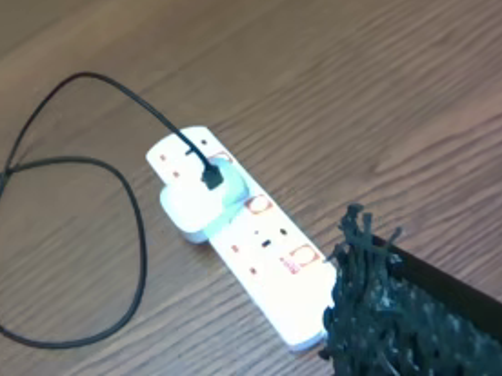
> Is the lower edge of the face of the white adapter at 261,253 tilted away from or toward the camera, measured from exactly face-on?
Toward the camera
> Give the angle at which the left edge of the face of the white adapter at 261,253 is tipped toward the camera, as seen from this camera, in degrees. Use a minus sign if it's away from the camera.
-7
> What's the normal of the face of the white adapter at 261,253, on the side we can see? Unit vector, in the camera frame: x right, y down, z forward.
[-0.13, -0.44, -0.89]
